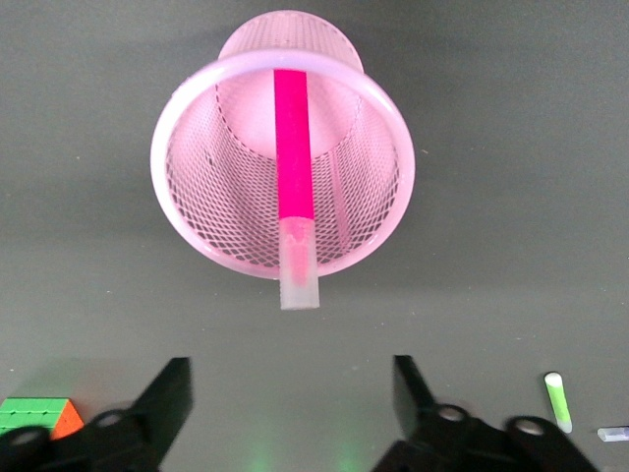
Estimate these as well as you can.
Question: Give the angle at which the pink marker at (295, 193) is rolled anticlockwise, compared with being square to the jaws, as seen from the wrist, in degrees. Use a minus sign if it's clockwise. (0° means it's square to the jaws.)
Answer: 1

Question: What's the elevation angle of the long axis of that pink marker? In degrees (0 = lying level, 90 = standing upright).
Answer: 45°

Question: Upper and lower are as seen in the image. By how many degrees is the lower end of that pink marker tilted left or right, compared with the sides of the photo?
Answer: right by 2°

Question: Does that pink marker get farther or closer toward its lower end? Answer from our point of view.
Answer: closer

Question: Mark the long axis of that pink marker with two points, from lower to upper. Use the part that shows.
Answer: (299, 308) and (291, 69)

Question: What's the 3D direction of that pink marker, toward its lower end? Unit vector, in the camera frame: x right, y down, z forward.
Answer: [0.04, 0.99, -0.12]

